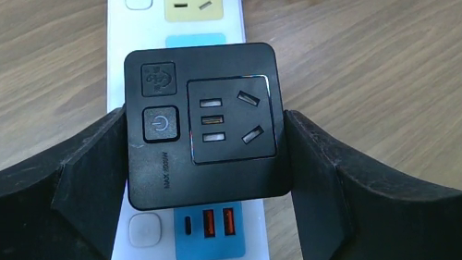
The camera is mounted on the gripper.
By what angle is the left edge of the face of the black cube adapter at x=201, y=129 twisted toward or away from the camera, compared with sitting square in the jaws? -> 5° toward.
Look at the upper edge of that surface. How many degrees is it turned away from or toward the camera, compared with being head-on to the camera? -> 6° away.
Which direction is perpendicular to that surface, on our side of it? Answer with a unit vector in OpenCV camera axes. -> (0.11, -0.11, -0.99)
